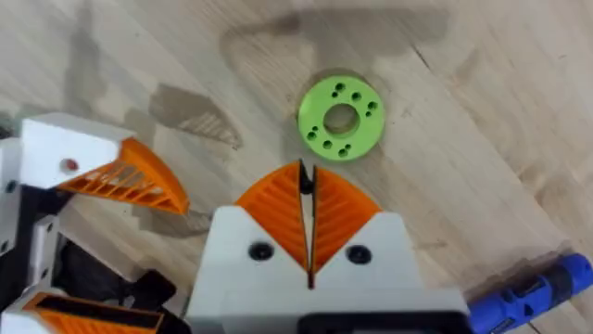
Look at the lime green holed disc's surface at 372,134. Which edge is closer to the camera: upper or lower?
upper

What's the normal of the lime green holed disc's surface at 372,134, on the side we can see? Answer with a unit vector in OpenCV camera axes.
[-0.03, 0.40, -0.92]

